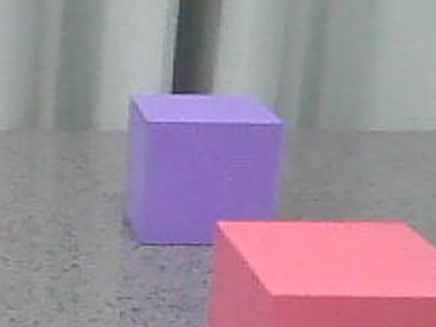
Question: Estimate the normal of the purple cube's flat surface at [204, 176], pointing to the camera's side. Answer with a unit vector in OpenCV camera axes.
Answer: x=0.22, y=0.29, z=-0.93

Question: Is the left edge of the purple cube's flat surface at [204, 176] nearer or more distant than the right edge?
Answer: nearer

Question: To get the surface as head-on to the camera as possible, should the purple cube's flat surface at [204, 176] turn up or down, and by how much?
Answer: turn it up by 18 degrees

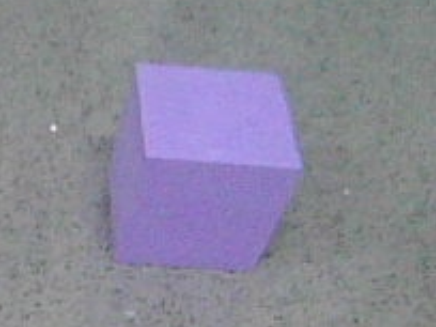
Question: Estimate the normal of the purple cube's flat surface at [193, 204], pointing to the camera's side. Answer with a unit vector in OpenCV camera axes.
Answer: x=0.13, y=0.67, z=-0.73

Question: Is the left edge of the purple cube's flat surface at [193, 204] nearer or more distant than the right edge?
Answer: nearer

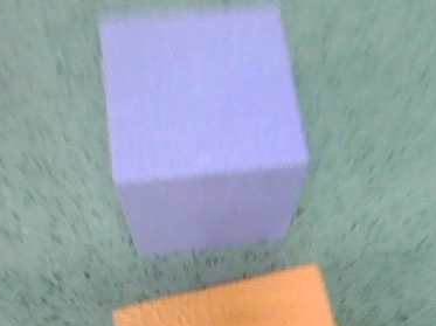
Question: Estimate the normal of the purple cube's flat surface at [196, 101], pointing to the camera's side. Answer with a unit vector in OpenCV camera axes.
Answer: x=0.00, y=-0.48, z=-0.88

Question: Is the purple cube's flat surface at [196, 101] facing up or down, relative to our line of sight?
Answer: up

